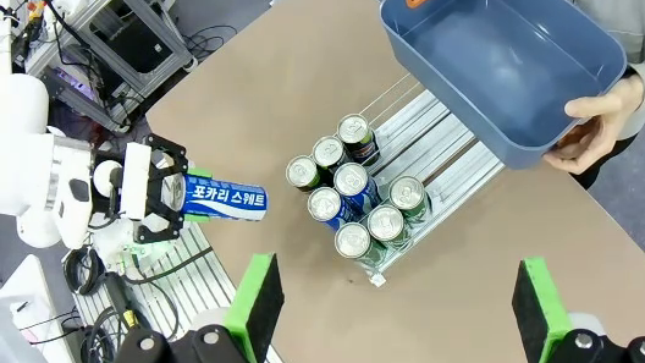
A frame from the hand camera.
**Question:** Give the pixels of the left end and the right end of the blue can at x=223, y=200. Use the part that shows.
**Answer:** x=181, y=193 and x=266, y=207

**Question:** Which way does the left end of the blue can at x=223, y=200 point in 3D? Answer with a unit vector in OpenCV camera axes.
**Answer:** (-0.78, -0.16, -0.61)

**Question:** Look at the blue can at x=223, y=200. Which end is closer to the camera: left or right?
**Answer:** Left

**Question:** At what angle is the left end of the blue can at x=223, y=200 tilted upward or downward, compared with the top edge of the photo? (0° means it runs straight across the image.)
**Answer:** Up by 10°

